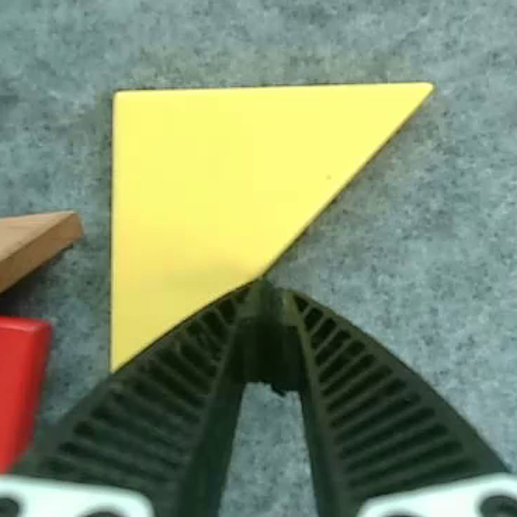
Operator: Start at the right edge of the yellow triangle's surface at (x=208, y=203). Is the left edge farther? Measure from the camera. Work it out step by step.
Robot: Normal (right, down, forward): [-0.10, -0.04, -0.99]
Result: Yes
